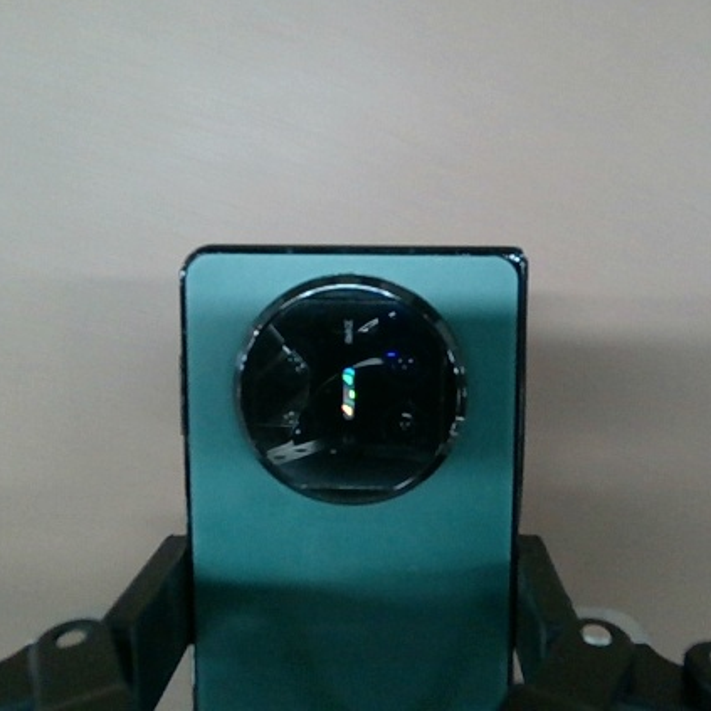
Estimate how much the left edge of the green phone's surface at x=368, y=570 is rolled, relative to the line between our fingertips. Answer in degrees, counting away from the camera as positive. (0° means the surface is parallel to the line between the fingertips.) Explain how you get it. Normal (right, down, forward): [-0.05, 0.14, -0.99]
Line between the fingertips: [1.00, -0.02, -0.06]
Result: 0
